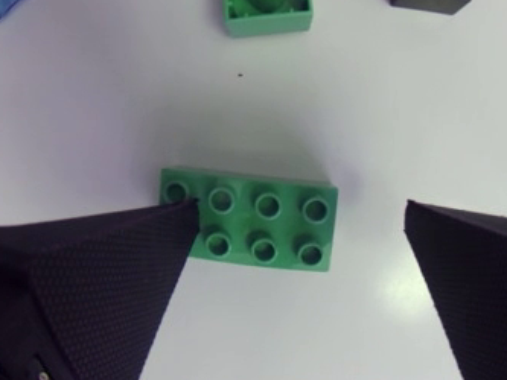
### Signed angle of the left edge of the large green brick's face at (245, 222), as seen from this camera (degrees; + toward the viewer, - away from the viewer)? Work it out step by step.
Normal (right, down, forward): x=-0.11, y=0.12, z=-0.99
Result: -8

